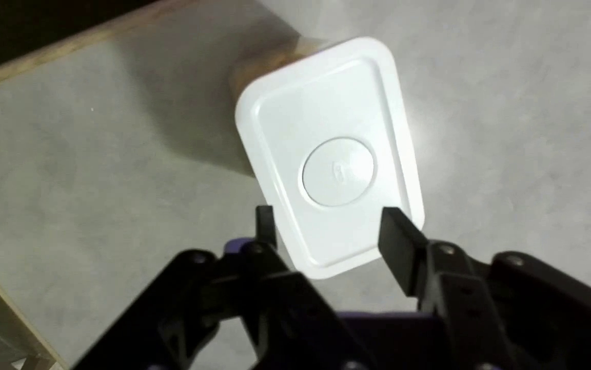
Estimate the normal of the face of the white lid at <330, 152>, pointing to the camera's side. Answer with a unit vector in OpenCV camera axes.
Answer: x=0.24, y=0.40, z=-0.89
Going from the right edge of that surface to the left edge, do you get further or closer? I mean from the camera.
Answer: closer
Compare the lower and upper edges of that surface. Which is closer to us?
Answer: the upper edge
